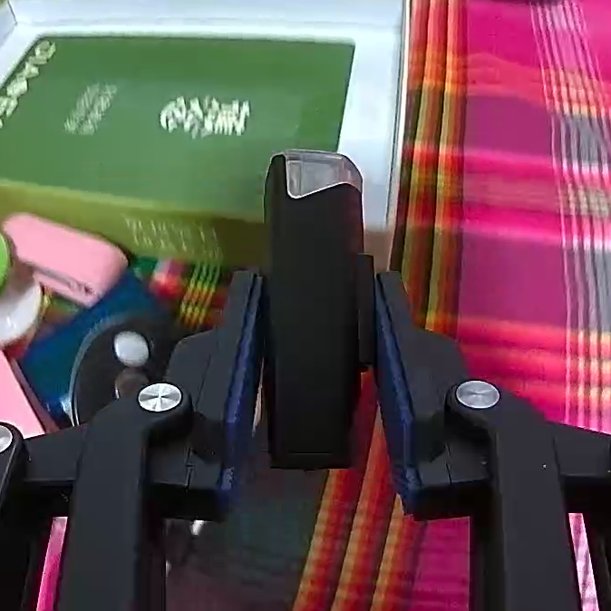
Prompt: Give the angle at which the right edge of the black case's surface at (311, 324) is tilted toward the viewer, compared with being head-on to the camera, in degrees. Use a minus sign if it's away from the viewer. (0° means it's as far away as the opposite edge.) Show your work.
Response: Normal (right, down, forward): x=0.03, y=-0.22, z=-0.97
Result: -2

